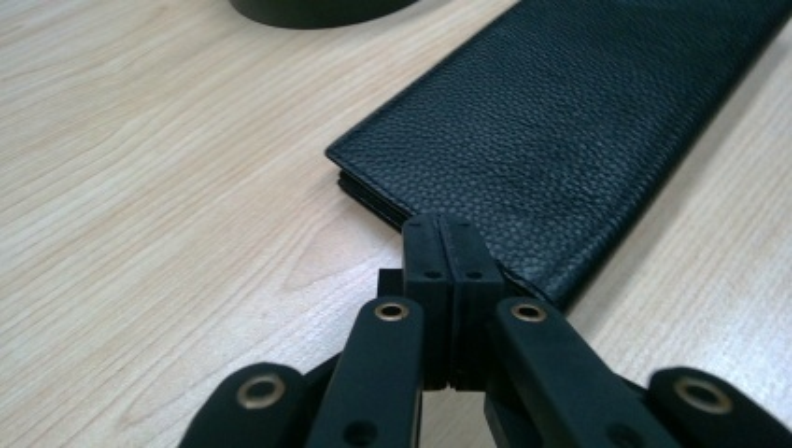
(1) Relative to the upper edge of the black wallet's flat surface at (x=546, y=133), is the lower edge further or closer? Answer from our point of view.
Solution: closer
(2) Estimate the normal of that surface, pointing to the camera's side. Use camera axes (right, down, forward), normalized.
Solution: x=-0.11, y=-0.54, z=-0.83
